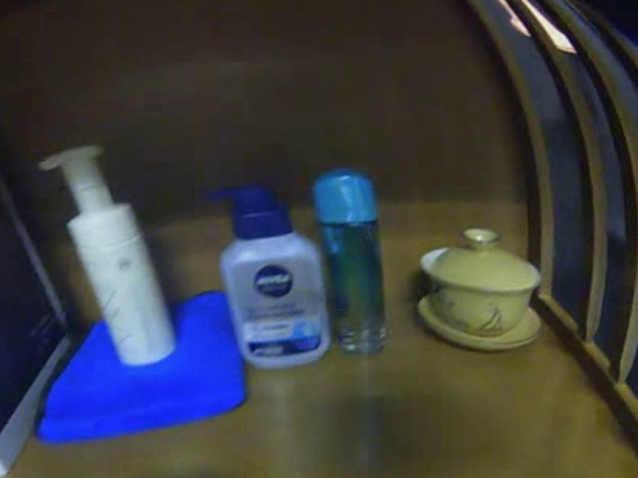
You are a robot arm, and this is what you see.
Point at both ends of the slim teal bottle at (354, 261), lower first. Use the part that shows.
(360, 354) and (340, 169)

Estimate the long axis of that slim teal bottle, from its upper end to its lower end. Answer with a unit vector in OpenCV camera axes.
(0.09, 0.94, 0.33)

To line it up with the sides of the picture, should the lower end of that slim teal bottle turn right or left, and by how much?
turn it 6° left

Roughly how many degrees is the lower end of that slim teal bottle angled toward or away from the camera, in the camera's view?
23° away

